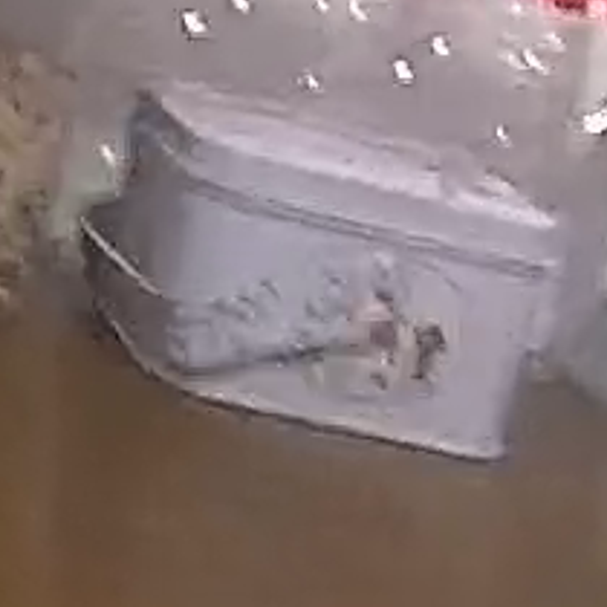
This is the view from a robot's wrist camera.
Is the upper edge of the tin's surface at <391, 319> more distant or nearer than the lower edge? nearer
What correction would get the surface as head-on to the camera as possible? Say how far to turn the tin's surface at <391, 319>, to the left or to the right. turn it 25 degrees to the left
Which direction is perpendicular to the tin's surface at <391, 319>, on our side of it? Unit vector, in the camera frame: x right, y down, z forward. [0.38, 0.24, -0.89]
